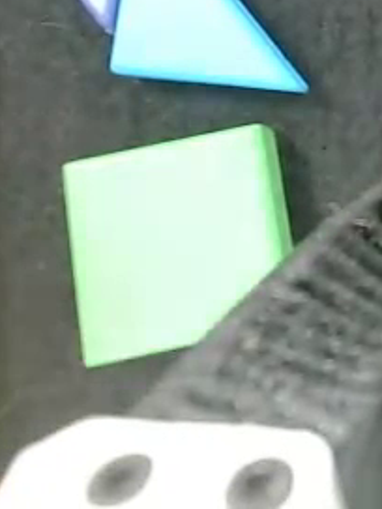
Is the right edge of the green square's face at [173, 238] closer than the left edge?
Yes.
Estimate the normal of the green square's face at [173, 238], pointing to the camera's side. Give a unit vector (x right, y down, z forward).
[-0.36, 0.09, -0.93]
